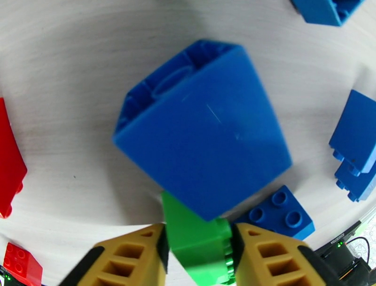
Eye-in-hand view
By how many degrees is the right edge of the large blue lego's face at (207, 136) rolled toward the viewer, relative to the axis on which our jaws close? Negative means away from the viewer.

-13

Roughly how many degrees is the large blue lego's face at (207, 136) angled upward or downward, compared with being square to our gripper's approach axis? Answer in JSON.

{"direction": "down", "degrees": 1}

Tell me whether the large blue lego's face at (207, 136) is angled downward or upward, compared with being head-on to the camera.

Down

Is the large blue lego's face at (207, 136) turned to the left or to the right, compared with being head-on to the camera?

Right

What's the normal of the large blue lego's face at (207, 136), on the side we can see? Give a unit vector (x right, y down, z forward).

[0.20, 0.48, -0.85]

